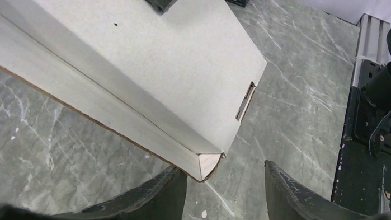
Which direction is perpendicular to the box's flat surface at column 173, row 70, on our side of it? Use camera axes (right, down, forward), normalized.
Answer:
[0.60, -0.05, -0.80]
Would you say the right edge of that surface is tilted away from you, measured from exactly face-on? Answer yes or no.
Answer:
Yes.
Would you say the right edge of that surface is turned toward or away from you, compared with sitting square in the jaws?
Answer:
Away from me.
